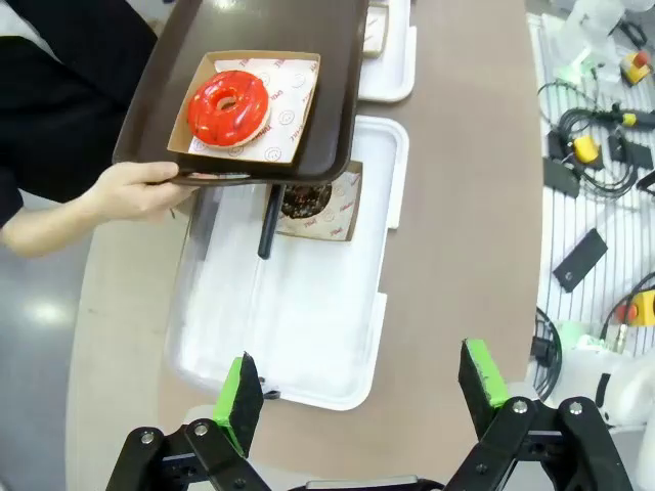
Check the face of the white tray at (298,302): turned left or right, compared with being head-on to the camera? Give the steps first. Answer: Normal (right, down, forward): [-0.12, -0.20, -0.97]
Result: Left
